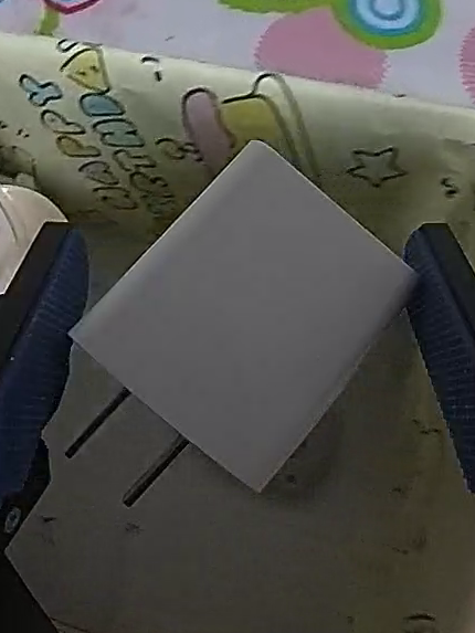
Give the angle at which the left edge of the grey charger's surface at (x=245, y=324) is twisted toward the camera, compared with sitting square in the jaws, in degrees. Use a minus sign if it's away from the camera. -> 9
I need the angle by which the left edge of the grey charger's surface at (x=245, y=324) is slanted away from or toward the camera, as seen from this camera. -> 9 degrees toward
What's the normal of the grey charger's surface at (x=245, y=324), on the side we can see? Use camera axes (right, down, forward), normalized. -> [0.15, -0.06, -0.99]
